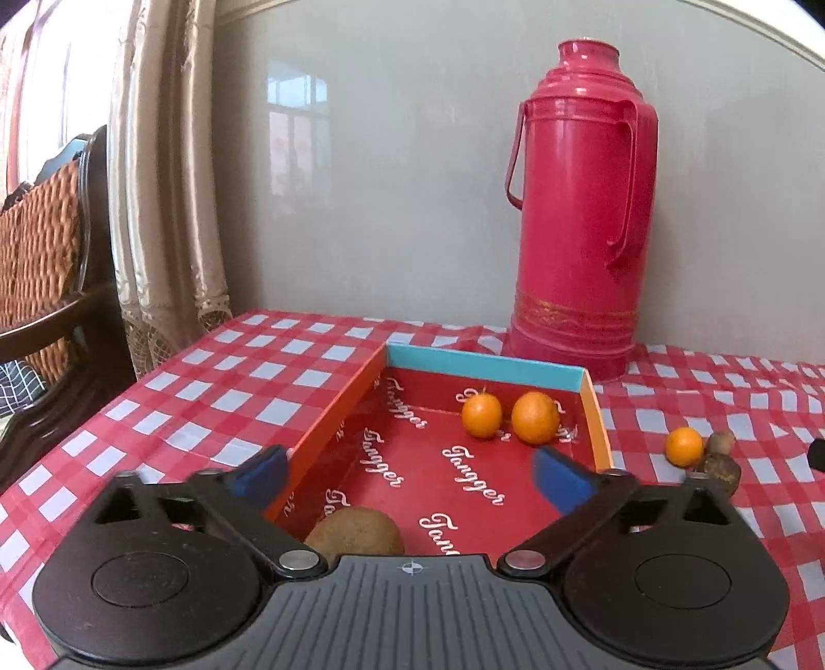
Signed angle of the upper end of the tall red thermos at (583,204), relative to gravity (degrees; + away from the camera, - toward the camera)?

0

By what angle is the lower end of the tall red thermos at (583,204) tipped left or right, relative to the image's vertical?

left by 1 degree

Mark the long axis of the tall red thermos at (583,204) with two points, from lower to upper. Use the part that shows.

(569,374) and (575,37)

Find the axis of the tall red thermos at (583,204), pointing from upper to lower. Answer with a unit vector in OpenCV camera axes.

[0.04, 0.93, 0.37]

